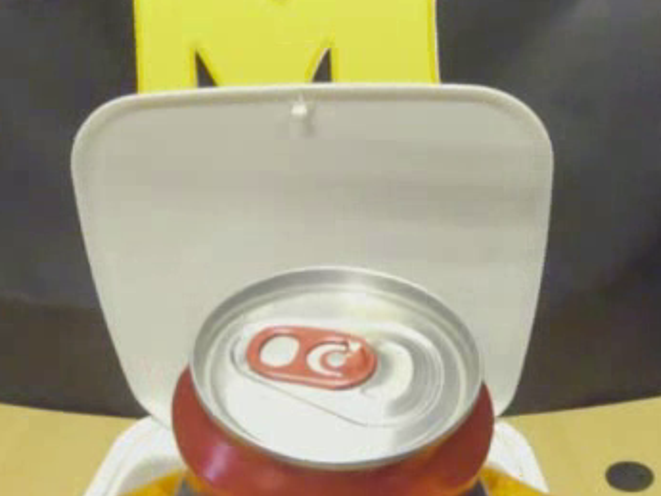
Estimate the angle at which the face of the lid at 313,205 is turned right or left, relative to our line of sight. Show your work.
Normal (right, down, forward): x=-0.05, y=0.41, z=-0.91
Result: left by 5 deg
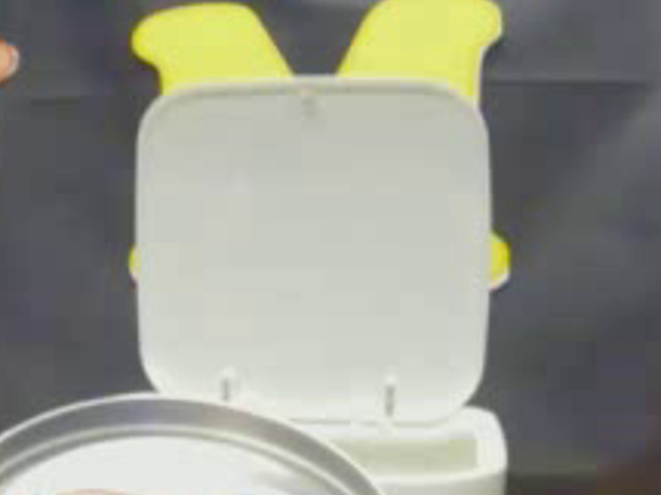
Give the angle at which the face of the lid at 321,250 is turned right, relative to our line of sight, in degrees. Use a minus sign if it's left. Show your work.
Normal (right, down, forward): x=-0.16, y=0.05, z=-0.99
Result: -10
